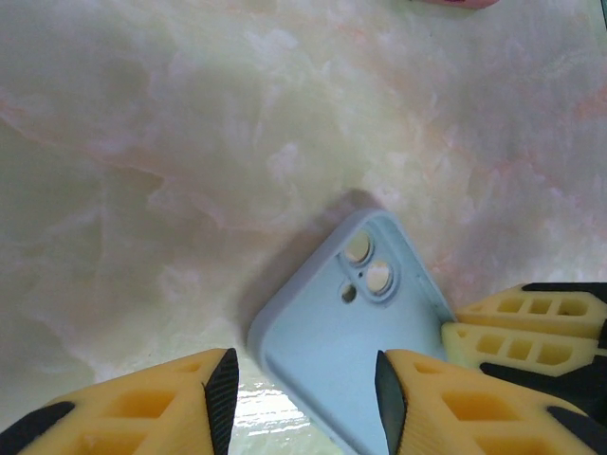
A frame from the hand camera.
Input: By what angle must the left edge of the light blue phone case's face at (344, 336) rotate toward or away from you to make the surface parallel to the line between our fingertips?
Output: turn it 33 deg away from me
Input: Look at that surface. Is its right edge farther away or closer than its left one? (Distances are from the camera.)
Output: farther away
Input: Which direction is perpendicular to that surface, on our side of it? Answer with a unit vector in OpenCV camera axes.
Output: [0.53, 0.05, -0.85]
